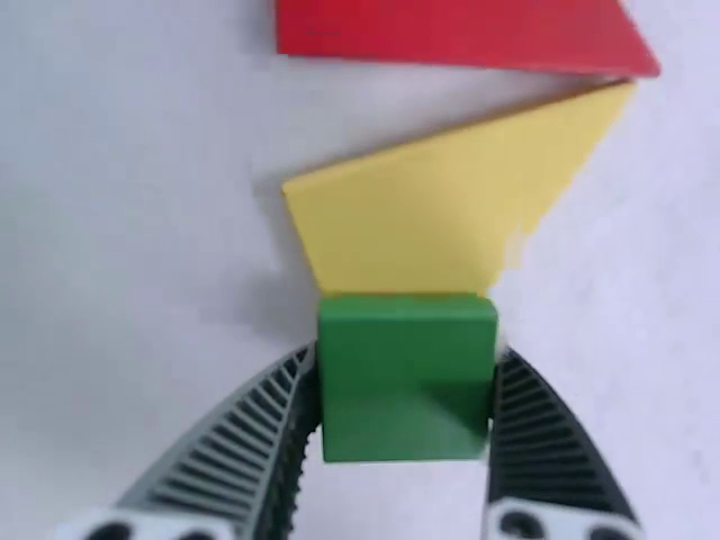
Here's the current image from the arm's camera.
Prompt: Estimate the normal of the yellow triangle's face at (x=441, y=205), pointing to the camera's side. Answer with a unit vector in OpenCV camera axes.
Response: (0.00, 0.45, -0.89)

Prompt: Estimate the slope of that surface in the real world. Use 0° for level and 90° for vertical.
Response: 2°

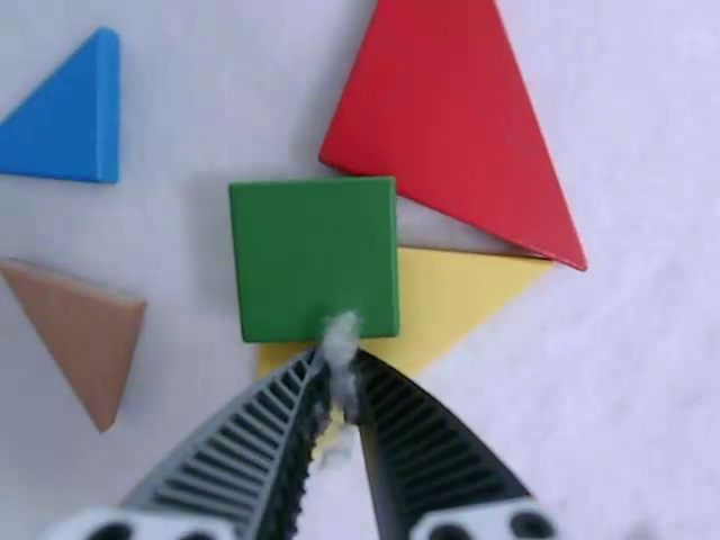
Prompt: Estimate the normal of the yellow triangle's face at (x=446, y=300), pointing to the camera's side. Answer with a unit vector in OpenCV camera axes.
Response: (0.00, 0.22, -0.98)

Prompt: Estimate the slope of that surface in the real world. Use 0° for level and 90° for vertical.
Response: 2°

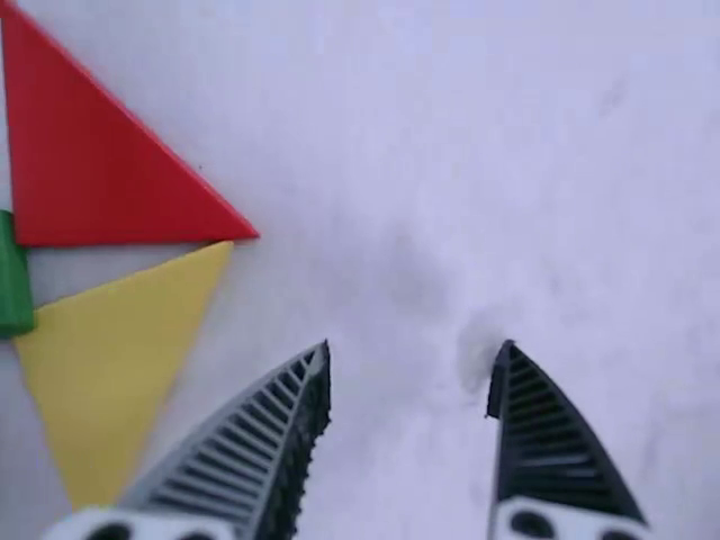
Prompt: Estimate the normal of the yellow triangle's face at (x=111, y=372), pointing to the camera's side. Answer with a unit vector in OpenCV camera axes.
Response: (-0.05, 0.04, -1.00)

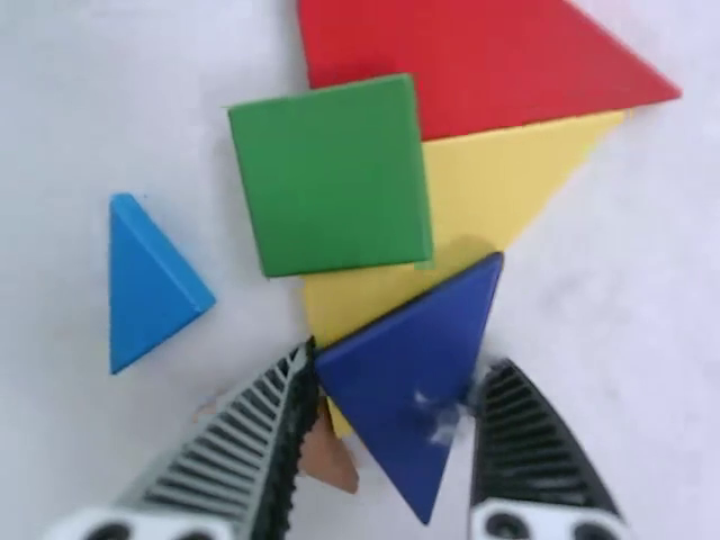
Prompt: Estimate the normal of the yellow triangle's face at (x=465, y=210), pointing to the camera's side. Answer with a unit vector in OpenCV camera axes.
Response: (-0.12, 0.36, -0.93)

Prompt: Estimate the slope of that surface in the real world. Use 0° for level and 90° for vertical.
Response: 4°

